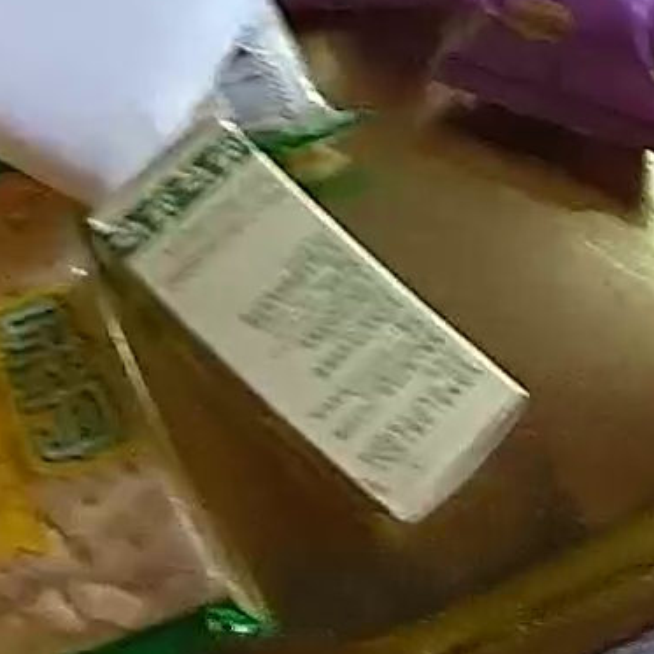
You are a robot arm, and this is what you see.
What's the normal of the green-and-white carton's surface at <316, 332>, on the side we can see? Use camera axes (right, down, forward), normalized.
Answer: x=0.16, y=-0.11, z=-0.98
